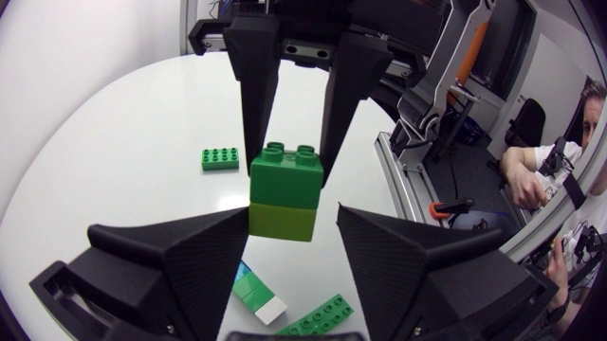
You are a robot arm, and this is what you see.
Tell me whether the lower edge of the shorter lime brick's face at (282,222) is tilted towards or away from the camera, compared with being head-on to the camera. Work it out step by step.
Normal (right, down, forward): (-0.02, 0.31, -0.95)
Result: Away
